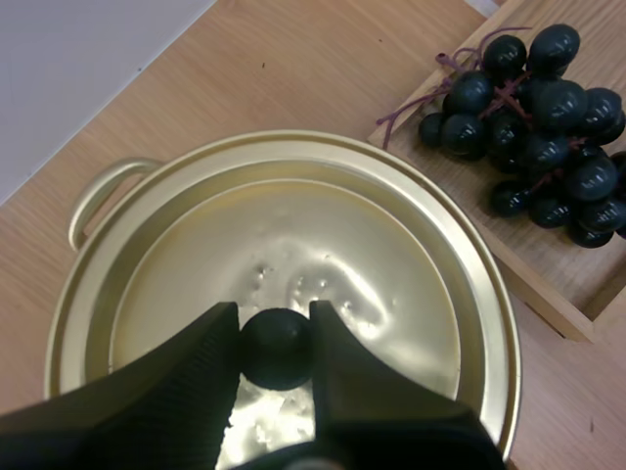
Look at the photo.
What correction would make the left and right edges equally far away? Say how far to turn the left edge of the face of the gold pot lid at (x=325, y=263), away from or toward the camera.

Turn it 3 degrees toward the camera

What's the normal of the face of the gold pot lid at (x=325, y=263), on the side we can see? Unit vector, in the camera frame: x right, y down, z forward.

(-0.08, -0.09, -0.99)

